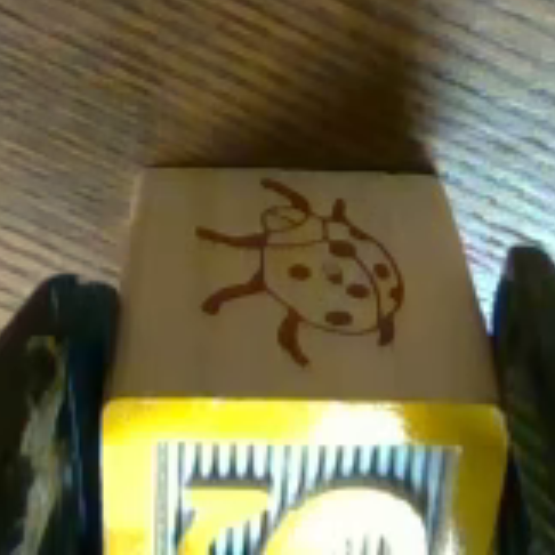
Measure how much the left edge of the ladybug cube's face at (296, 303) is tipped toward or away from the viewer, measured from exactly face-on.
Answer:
Toward the viewer by 4°
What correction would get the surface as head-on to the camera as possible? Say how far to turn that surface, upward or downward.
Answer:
Turn it downward by 51°
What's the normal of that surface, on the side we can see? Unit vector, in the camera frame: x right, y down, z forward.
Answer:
x=0.04, y=-0.79, z=-0.62
